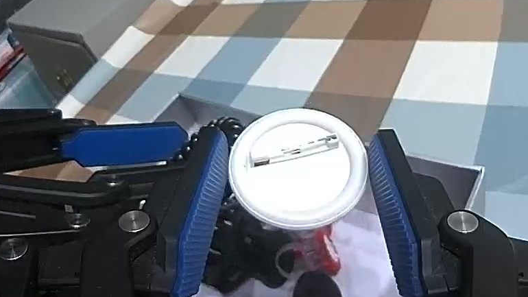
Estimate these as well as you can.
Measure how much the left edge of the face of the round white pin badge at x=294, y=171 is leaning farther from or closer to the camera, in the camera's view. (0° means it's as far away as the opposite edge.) 1 degree farther
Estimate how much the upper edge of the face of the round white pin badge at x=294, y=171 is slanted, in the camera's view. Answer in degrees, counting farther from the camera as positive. 24
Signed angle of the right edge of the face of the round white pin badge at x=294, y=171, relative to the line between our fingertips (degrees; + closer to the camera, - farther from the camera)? 1
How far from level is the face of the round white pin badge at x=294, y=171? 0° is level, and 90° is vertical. 23 degrees
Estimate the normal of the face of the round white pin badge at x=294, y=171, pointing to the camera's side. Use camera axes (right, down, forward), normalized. [-0.08, -0.46, -0.88]
